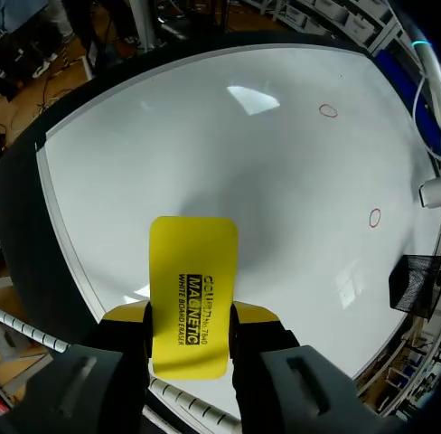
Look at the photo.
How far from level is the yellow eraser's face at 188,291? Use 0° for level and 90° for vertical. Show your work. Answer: Normal (right, down, forward): (0.21, -0.16, -0.96)
Up: (0.13, -0.11, -0.99)
Result: 6°.
